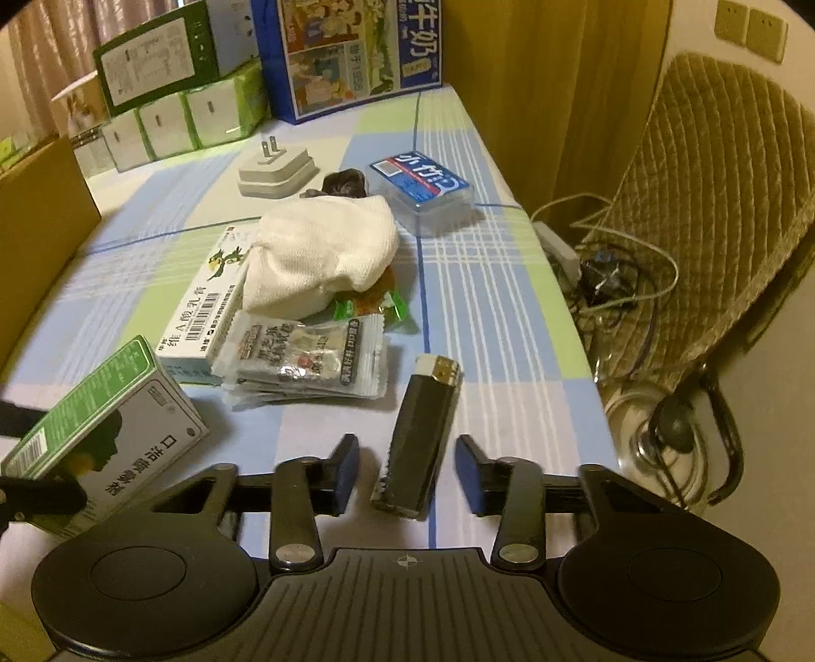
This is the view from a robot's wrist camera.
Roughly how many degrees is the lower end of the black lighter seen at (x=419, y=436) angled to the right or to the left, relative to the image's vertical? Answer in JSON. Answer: {"direction": "left", "degrees": 15}
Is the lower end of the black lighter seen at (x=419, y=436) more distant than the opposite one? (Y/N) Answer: N
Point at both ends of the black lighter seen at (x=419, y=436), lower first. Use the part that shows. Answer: (x=397, y=516) and (x=441, y=356)
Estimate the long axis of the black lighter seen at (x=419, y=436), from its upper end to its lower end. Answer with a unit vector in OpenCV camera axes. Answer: x=-0.25, y=0.74, z=-0.63
